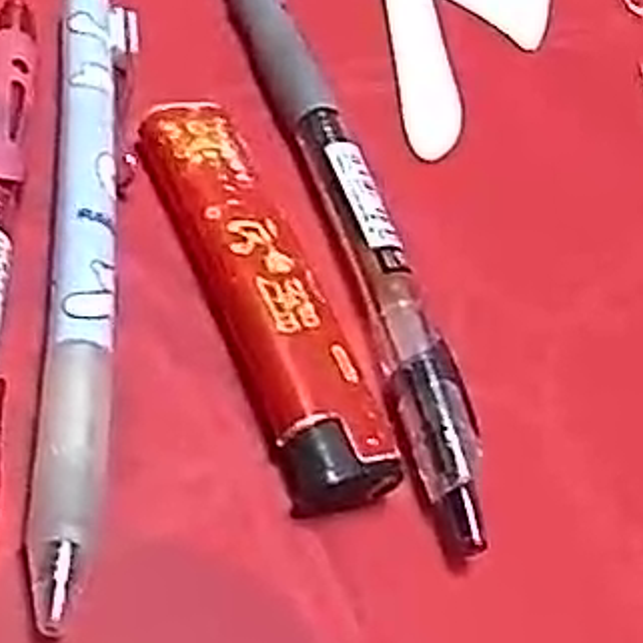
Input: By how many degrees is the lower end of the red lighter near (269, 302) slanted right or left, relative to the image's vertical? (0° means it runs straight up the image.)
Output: Right by 26 deg.
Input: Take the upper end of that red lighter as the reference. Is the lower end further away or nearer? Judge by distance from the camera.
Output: Nearer.
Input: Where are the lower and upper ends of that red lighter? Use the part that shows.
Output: (361, 507) and (163, 104)
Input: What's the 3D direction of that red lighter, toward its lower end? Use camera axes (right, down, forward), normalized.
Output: (0.43, 0.80, -0.43)
